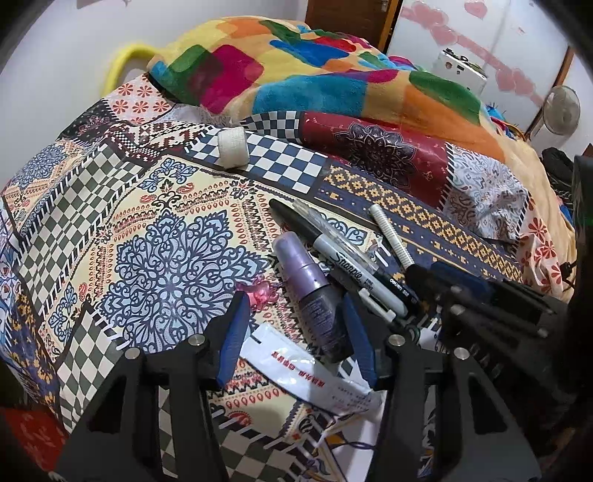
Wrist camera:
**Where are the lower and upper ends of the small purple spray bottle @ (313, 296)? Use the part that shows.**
(344, 358) and (281, 234)

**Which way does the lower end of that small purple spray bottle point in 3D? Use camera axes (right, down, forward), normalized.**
[0.41, 0.77, -0.48]

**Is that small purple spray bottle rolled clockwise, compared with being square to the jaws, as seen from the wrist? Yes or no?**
No

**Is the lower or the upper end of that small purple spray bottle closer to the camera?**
Lower

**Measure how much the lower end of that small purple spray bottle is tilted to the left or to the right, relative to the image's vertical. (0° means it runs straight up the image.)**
27 deg right

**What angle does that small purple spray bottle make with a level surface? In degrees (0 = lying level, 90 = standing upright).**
4 deg

